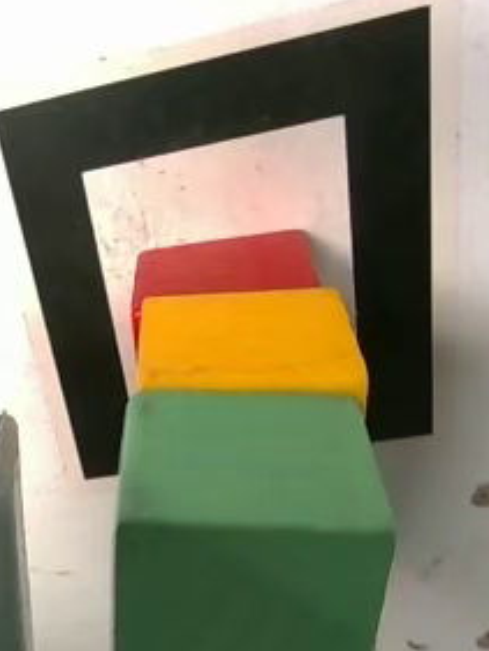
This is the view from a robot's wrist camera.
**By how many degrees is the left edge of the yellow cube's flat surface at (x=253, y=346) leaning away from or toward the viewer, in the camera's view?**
toward the viewer by 3°

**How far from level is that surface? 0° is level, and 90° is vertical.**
88°

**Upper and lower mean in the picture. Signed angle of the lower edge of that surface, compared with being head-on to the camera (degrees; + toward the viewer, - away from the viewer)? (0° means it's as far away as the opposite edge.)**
63

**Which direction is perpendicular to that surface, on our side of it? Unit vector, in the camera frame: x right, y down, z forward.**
[0.01, -0.90, -0.44]

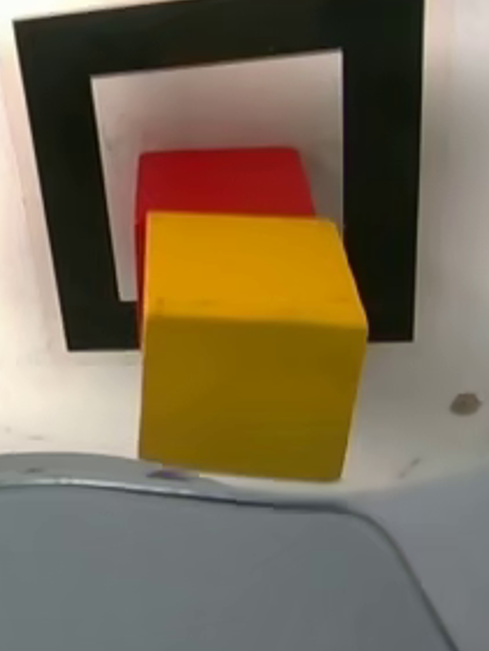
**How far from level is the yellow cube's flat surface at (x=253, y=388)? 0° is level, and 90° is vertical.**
0°

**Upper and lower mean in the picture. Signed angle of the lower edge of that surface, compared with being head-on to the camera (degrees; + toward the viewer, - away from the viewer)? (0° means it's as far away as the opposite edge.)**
-40

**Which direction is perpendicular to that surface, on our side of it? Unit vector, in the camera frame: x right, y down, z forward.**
[0.06, 0.59, -0.81]

